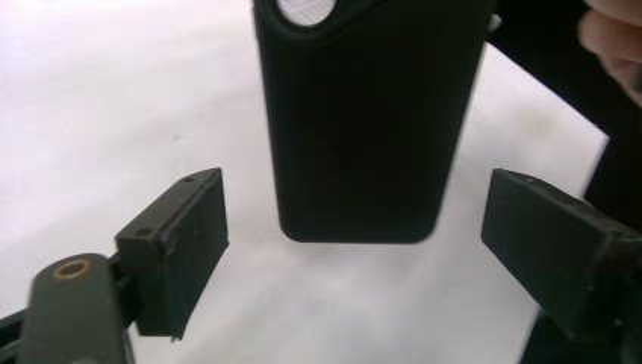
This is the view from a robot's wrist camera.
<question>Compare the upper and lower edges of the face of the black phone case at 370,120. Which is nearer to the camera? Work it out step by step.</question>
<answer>Normal (right, down, forward): (-0.03, 0.61, -0.79)
Result: Upper</answer>
